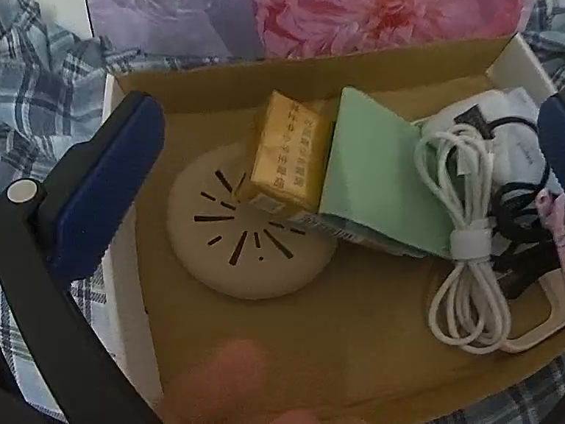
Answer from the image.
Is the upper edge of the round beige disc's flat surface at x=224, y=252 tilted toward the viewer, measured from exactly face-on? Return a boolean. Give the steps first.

Normal (right, down, forward): [0.10, -0.26, -0.96]
Result: false

